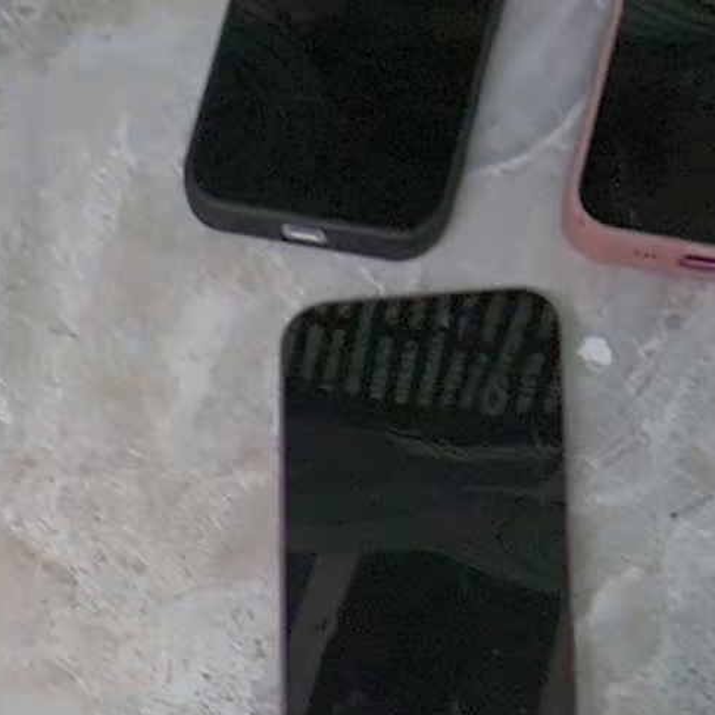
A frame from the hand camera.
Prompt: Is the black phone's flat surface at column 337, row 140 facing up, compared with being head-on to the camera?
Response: Yes.

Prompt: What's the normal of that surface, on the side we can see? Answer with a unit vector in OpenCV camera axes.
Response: x=0.04, y=-0.52, z=-0.85

